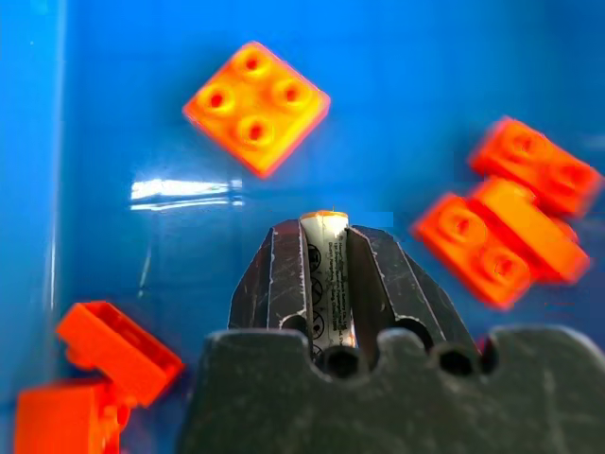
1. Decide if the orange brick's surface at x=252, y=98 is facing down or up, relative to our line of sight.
up
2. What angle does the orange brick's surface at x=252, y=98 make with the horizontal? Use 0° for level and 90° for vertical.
5 degrees
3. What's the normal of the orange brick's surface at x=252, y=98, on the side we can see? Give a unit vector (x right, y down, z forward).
x=-0.04, y=-0.24, z=-0.97
